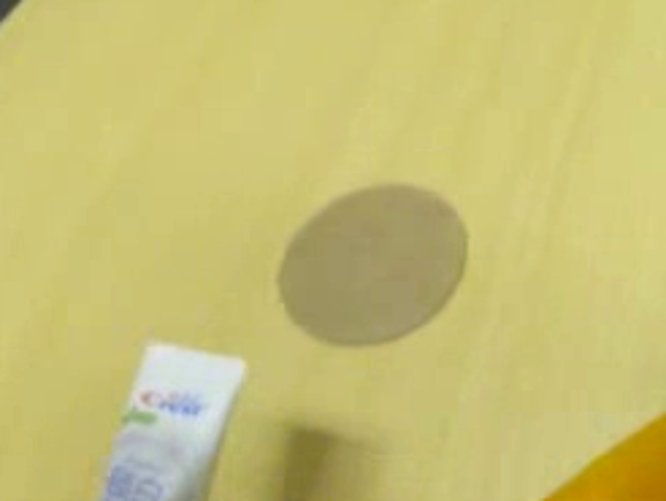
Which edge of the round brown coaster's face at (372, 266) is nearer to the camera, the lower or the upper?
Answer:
Lower
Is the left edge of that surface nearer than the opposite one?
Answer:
Nope
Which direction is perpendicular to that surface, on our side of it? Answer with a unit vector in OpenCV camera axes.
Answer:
[-0.44, -0.52, -0.73]
